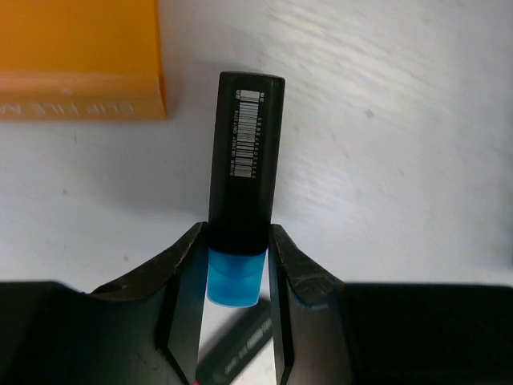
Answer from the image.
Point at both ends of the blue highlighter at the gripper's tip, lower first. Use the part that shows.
[233, 307] and [251, 73]

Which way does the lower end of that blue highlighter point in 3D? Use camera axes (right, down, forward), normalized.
[-0.09, 0.96, 0.26]

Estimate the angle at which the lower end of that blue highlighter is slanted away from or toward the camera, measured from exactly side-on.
17 degrees away

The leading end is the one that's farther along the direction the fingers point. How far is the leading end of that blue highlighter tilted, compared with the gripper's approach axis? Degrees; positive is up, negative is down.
55

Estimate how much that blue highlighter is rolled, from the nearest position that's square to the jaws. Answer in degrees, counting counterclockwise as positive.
-6

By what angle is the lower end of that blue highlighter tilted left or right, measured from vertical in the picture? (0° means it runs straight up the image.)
4 degrees left

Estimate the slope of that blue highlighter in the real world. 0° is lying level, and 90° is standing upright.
8 degrees

